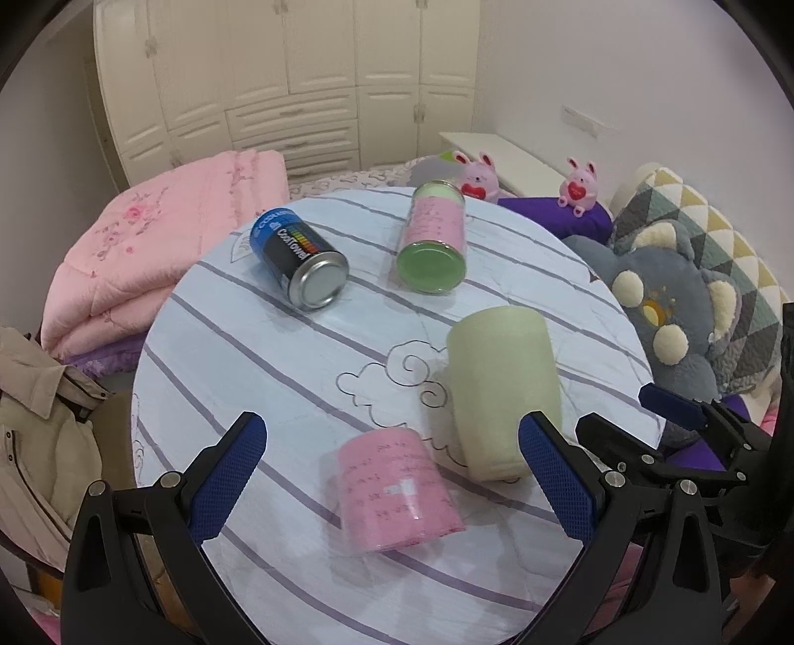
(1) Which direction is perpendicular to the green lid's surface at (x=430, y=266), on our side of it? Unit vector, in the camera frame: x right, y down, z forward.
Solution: [-0.17, 0.72, -0.67]
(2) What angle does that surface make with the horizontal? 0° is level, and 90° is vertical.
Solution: 88 degrees
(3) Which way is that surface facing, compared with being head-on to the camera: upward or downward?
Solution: downward
